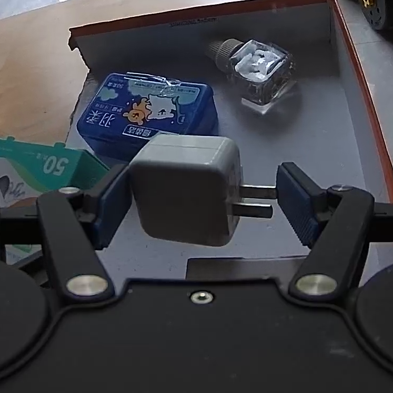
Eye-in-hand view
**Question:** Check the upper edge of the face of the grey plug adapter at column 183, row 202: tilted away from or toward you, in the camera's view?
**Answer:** Toward

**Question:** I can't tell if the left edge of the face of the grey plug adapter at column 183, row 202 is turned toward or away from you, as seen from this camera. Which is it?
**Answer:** Away

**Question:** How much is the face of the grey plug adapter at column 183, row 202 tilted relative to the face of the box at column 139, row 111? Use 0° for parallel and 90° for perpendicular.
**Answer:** 64°

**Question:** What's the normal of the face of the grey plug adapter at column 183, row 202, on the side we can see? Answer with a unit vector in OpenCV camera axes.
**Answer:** [-0.27, 0.60, -0.75]

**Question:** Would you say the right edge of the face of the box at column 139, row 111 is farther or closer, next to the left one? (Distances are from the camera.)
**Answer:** Closer

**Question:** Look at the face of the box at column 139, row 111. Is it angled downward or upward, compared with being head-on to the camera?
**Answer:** Up

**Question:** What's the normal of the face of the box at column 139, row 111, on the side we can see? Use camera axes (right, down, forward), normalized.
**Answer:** [-0.24, -0.45, -0.86]

